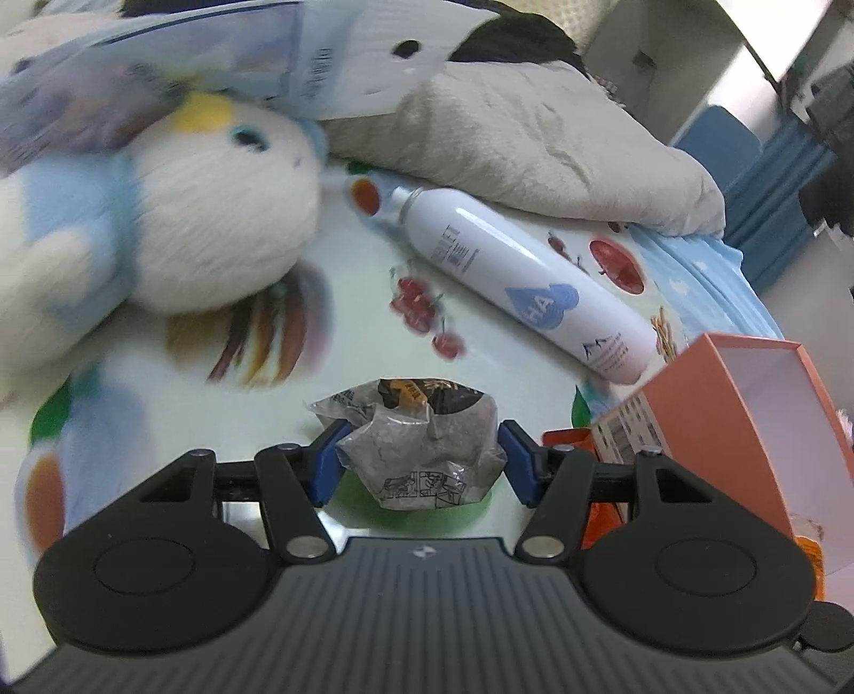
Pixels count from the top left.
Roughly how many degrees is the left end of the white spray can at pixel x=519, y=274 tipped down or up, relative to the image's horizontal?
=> Up by 34°.
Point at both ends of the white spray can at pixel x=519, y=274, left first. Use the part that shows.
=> x=381, y=189 and x=650, y=369
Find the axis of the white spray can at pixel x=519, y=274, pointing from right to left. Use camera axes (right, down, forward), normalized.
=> x=-0.84, y=-0.54, z=-0.01
